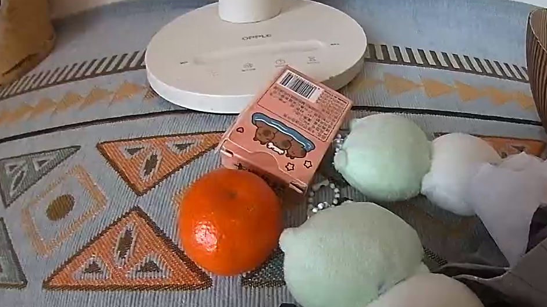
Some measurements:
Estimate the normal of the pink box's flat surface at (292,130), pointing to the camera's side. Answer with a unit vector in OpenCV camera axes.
x=0.20, y=-0.50, z=-0.84
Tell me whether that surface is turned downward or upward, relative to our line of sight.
Up.
